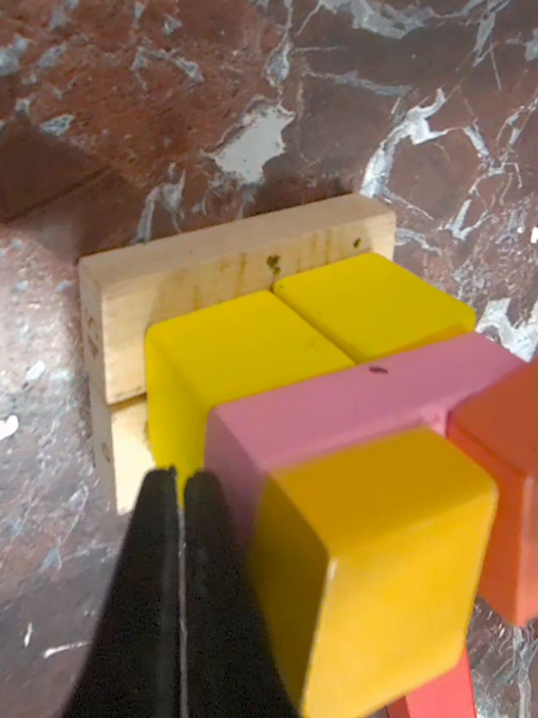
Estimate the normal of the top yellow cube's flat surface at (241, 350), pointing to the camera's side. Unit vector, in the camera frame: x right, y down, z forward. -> [0.02, -0.81, -0.58]
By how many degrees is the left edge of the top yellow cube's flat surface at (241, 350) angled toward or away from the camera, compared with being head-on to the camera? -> 0°
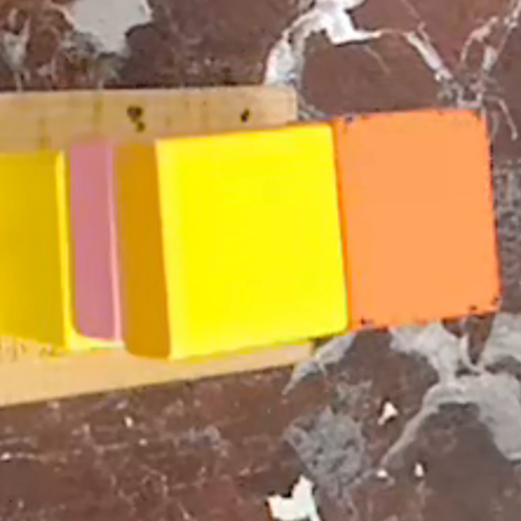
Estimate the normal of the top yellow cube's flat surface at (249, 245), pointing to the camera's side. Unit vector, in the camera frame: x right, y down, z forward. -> [0.55, 0.00, -0.84]
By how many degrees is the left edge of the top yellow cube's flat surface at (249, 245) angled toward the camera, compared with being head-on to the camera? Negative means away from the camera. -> 33
